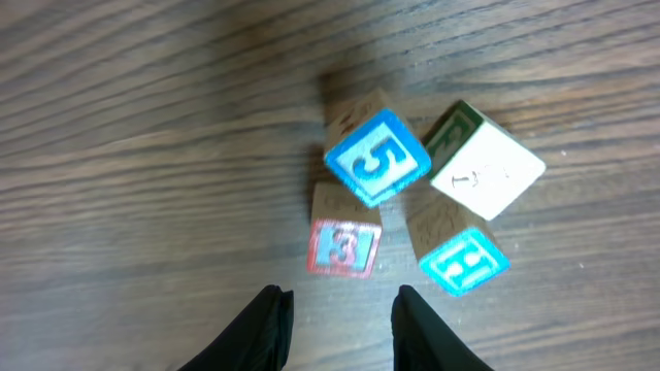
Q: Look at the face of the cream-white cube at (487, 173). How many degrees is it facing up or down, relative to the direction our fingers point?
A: 2 degrees down
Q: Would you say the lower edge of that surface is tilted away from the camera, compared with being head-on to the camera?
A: yes
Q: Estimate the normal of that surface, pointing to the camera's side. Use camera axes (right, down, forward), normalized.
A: (-0.06, 0.47, -0.88)
